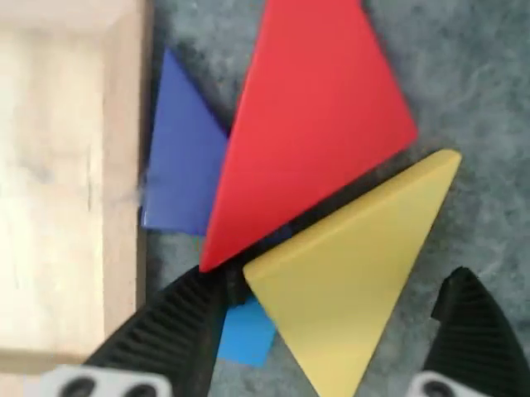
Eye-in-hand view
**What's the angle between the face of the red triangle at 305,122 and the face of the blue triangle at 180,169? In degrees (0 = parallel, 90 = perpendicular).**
7 degrees

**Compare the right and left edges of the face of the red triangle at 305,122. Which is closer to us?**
The left edge

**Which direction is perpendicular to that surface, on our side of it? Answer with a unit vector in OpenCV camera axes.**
x=0.15, y=0.29, z=-0.94

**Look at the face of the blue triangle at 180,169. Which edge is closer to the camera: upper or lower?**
The upper edge

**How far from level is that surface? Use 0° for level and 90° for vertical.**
2 degrees

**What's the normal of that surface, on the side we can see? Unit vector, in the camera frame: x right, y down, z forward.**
x=0.05, y=0.24, z=-0.97

